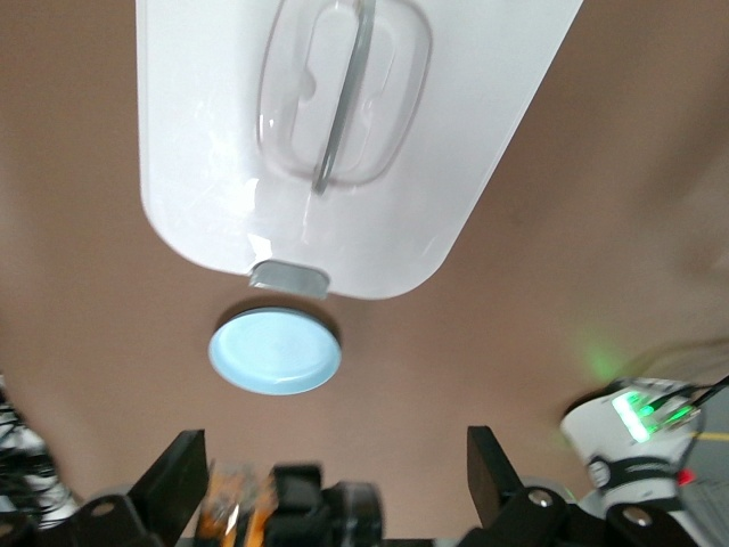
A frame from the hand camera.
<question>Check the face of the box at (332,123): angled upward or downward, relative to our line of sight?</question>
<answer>Down.</answer>
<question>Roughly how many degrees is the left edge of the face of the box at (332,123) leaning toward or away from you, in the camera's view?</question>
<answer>0°.</answer>
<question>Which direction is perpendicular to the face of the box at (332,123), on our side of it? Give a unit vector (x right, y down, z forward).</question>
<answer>x=0.06, y=0.64, z=-0.77</answer>
